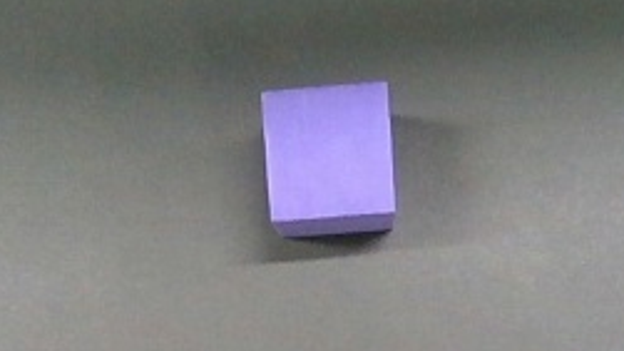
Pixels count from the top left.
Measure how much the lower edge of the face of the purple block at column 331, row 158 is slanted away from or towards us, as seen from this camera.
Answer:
11° towards
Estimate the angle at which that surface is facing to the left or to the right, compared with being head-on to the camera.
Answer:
5° left
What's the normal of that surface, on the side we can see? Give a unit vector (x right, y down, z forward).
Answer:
[-0.11, -0.17, -0.98]
